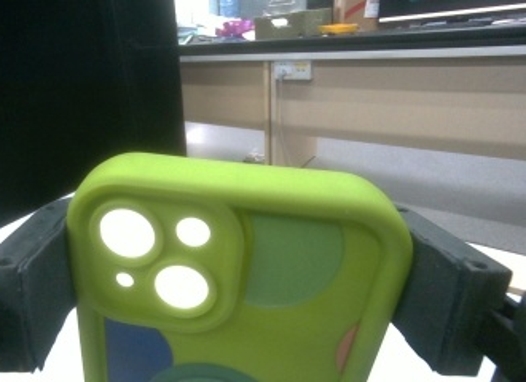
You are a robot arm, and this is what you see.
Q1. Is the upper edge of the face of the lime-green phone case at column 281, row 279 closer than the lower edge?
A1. yes

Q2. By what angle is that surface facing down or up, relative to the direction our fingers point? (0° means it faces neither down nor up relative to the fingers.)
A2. 0 degrees

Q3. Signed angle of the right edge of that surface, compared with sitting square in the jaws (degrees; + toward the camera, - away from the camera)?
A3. 7

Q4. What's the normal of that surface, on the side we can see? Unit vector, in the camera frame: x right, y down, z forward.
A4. [0.09, 0.30, -0.95]

